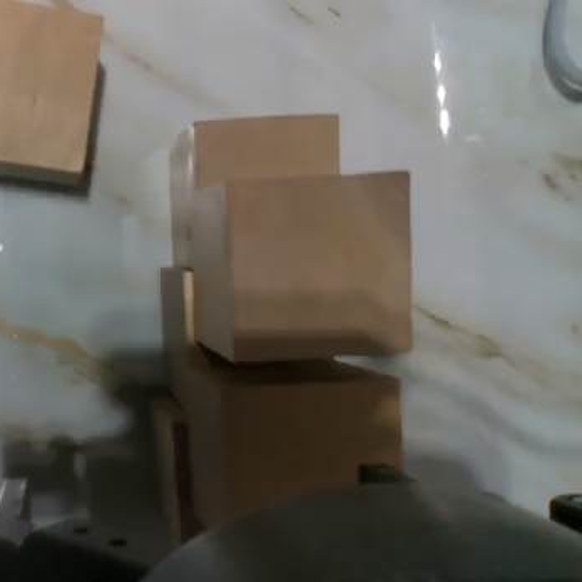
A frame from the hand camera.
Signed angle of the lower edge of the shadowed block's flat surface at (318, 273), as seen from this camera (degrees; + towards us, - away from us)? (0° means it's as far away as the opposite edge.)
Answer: -3
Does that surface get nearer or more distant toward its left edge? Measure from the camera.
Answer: Nearer
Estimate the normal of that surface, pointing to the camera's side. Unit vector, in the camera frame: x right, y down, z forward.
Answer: x=0.34, y=0.07, z=-0.94
